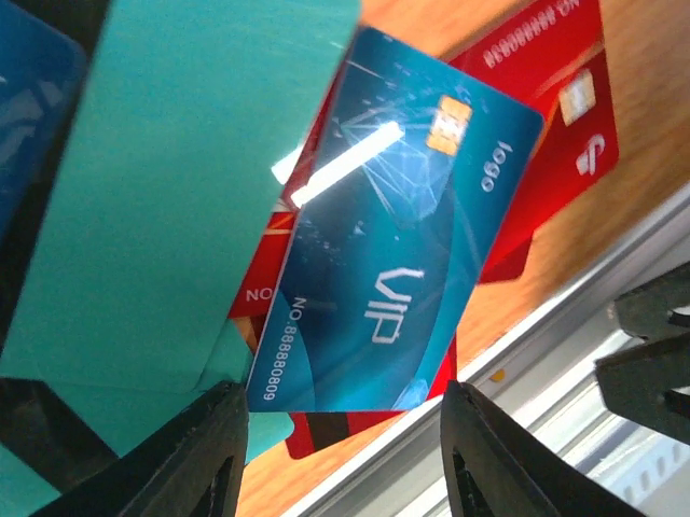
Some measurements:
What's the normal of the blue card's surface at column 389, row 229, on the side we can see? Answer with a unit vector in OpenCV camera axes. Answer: x=0.40, y=0.37, z=-0.84
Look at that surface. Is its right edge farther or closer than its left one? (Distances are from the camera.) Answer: Farther
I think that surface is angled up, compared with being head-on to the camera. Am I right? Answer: No
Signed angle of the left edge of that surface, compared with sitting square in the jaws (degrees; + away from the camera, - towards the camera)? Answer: -24
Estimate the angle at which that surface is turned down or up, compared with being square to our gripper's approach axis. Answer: Up by 3 degrees
